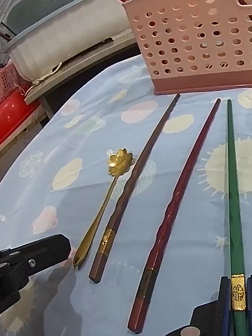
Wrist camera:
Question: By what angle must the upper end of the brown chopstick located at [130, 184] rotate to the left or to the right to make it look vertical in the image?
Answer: Turn it 25° left

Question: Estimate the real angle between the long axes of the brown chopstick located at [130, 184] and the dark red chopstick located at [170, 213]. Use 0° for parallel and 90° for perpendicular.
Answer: 4°

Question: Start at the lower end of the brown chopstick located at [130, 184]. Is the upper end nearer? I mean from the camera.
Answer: No

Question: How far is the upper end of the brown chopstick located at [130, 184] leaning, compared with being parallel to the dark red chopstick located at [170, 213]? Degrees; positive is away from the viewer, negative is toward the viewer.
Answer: 3

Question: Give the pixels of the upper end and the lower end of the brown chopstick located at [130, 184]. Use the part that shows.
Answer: [179, 93] and [93, 281]

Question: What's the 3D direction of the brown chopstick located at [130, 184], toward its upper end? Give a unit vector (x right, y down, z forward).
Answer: x=0.36, y=-0.69, z=0.62

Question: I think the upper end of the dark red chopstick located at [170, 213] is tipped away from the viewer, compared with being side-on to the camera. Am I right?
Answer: Yes

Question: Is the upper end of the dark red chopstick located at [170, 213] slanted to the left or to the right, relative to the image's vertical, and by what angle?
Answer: 20° right

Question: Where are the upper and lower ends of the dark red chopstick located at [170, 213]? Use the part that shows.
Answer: [219, 98] and [133, 332]

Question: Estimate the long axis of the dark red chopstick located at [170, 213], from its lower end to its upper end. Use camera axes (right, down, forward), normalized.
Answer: x=0.42, y=-0.70, z=0.58

